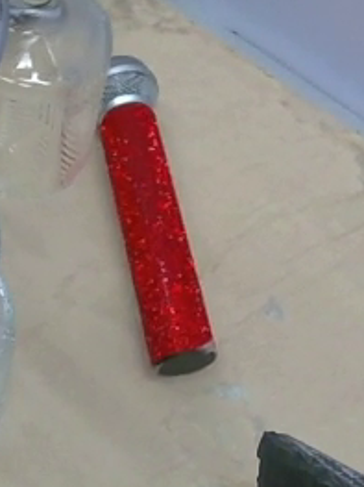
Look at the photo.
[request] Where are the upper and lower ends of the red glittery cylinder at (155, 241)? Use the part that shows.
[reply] (126, 104) and (183, 373)
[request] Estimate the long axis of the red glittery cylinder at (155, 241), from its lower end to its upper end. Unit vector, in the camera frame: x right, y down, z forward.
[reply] [-0.20, -0.84, 0.50]
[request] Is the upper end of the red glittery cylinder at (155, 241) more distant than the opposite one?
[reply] yes
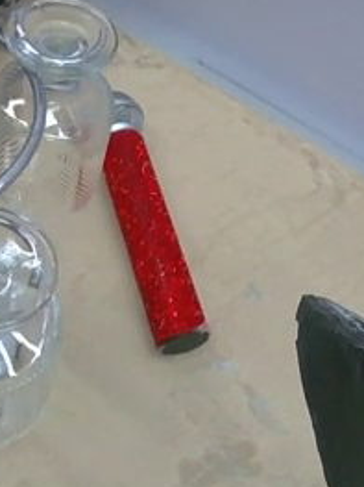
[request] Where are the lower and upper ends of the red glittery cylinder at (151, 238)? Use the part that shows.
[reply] (186, 351) and (116, 127)
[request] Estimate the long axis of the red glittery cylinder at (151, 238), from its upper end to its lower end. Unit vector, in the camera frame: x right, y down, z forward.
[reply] [0.28, 0.84, -0.47]
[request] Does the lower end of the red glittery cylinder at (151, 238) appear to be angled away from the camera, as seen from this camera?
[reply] no
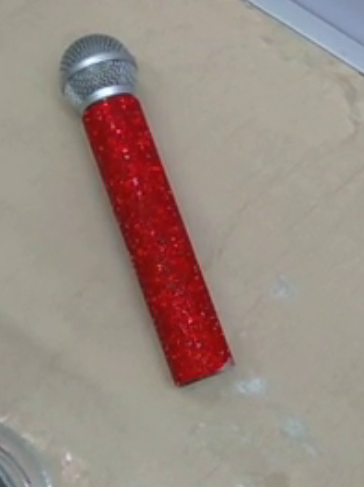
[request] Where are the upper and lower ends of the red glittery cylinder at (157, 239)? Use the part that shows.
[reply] (107, 98) and (205, 377)
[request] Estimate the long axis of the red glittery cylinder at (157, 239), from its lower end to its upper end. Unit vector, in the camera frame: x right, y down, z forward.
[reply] [-0.33, -0.92, 0.20]
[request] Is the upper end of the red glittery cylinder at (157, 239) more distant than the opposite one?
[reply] yes
